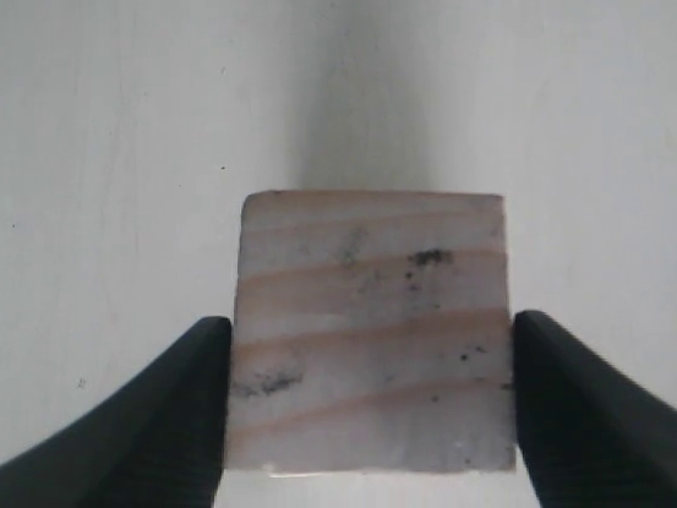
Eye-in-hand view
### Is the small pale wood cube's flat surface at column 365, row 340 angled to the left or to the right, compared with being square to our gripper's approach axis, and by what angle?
1° left

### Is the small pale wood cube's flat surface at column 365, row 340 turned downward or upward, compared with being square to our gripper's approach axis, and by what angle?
35° up

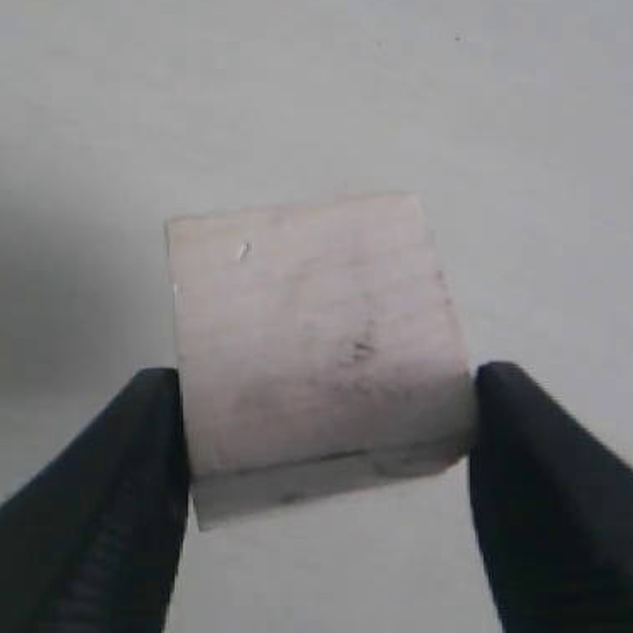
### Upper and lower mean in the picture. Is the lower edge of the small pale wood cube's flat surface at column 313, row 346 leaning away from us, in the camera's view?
no

